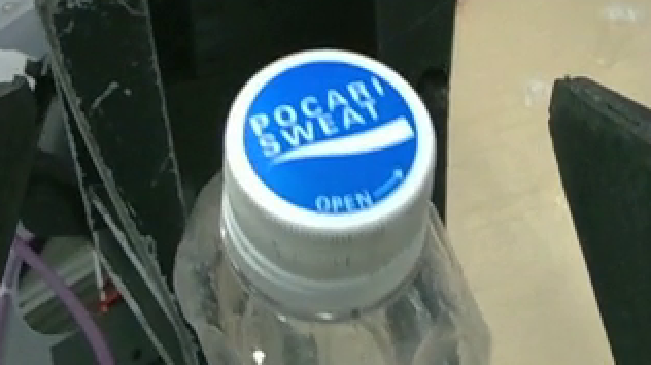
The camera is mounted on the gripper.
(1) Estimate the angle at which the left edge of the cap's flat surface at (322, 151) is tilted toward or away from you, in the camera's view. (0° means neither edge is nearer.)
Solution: toward by 1 degree
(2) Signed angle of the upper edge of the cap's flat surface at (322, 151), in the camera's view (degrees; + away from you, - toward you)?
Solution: 33
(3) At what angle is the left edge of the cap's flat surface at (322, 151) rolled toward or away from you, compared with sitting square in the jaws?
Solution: 0 degrees
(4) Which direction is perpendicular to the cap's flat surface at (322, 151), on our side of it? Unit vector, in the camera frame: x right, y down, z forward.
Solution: x=0.02, y=-0.51, z=-0.86
